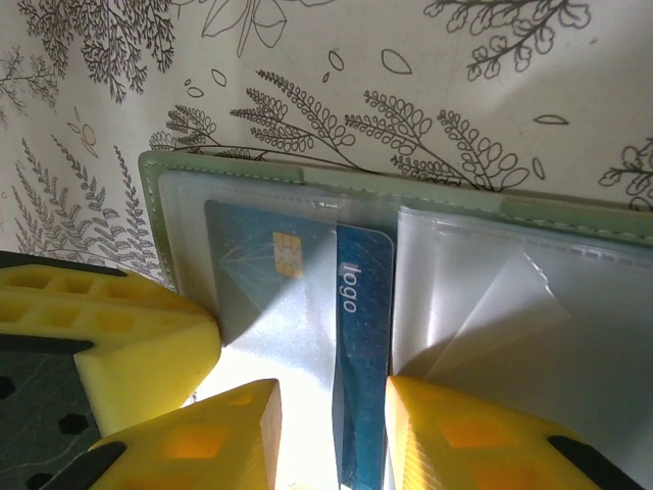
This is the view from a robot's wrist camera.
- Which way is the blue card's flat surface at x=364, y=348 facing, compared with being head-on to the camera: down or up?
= Down
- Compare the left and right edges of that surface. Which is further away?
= The left edge
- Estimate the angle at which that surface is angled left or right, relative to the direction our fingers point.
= Left by 31 degrees
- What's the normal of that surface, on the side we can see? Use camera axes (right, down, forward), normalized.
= x=-0.51, y=0.32, z=-0.80
